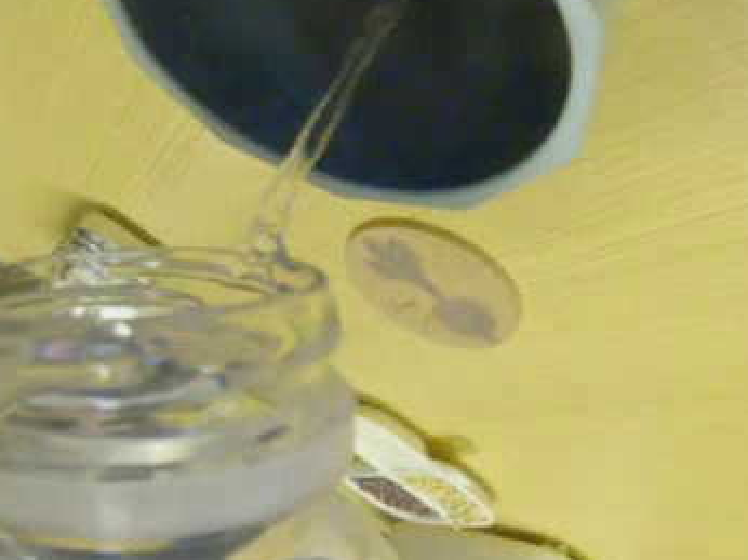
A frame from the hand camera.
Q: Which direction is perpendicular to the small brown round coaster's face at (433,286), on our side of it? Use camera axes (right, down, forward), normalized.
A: x=-0.51, y=0.70, z=-0.49
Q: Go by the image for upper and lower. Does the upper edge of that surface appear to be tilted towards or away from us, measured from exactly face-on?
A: Towards.
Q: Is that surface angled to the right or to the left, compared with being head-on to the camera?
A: Left.
